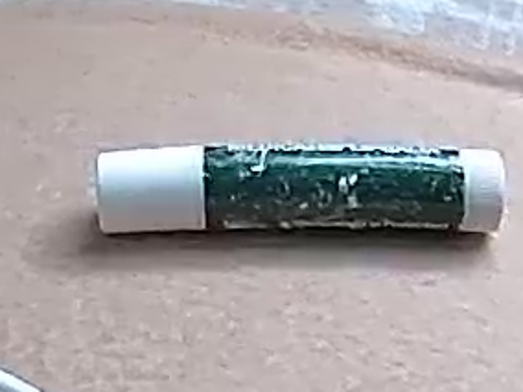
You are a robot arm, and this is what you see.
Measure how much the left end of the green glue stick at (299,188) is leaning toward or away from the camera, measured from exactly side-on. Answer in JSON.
{"direction": "toward", "degrees": 4}

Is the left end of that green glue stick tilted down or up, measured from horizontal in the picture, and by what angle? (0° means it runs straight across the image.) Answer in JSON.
{"direction": "down", "degrees": 1}

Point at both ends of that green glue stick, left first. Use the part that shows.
(95,198) and (503,192)

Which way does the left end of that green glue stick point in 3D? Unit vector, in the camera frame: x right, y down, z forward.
x=-1.00, y=0.03, z=-0.04

